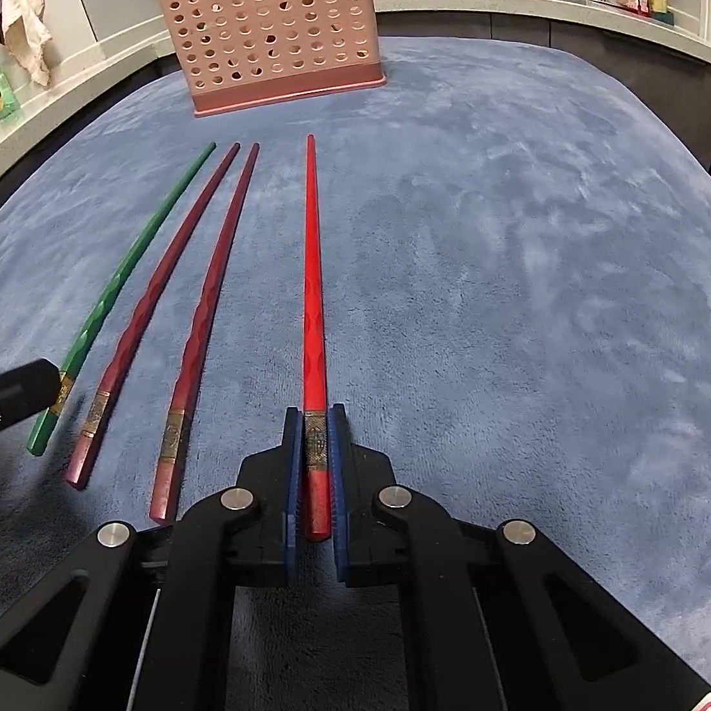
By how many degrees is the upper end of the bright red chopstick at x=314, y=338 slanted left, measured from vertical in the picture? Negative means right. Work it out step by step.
Ends: upper x=311, y=135; lower x=317, y=541
Result: 1
